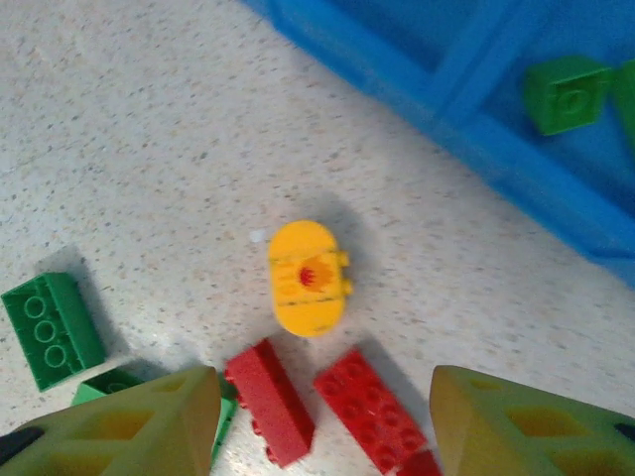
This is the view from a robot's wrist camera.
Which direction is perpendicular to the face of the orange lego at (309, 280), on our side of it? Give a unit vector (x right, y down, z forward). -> [-0.09, -0.10, -0.99]
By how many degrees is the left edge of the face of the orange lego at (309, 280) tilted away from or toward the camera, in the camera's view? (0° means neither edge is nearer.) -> away by 6°
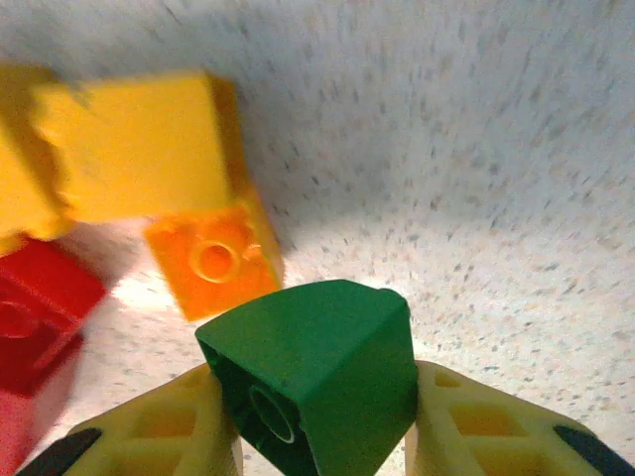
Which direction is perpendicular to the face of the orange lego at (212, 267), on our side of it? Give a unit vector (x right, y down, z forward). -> [0.06, 0.32, -0.95]
